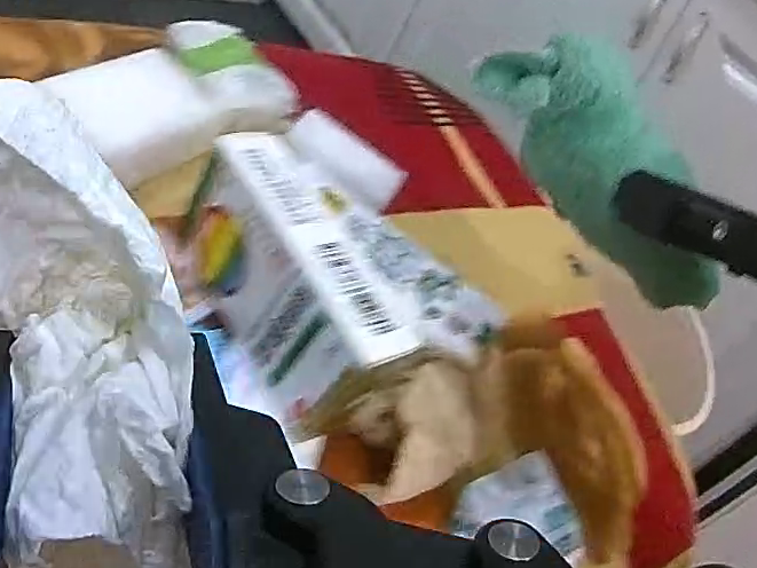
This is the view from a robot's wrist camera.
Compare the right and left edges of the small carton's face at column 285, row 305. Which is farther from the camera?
The left edge
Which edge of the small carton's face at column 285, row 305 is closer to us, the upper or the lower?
The upper edge
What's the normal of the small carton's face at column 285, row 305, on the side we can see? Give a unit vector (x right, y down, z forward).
[-0.65, 0.14, -0.75]
